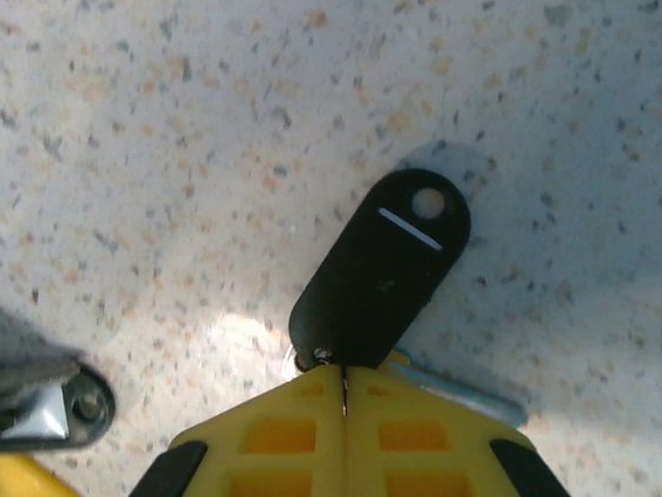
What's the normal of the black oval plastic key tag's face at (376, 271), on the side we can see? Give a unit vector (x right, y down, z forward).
x=-0.20, y=0.25, z=-0.95
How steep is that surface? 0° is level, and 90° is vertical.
3°.
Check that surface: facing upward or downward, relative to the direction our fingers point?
Up.
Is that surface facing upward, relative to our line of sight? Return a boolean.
False
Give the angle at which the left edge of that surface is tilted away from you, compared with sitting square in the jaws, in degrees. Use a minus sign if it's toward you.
10
